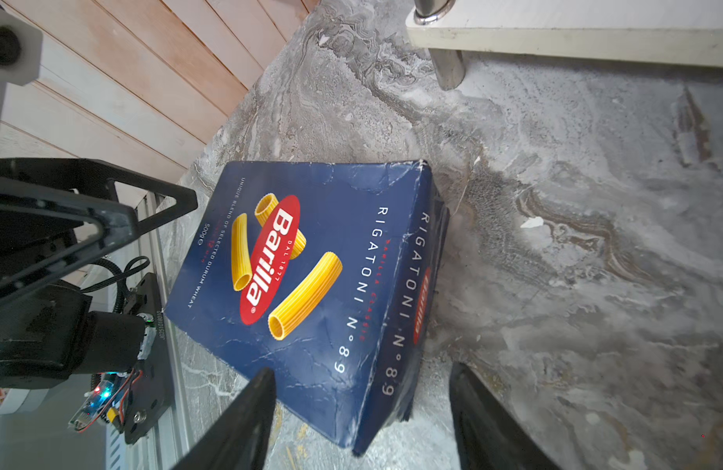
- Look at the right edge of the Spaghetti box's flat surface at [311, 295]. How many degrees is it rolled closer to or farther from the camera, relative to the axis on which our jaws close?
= 28° closer to the camera
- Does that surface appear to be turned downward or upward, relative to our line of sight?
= upward
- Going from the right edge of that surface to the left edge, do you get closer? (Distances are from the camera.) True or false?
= false
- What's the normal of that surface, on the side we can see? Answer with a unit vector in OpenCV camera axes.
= [-0.45, -0.34, -0.82]
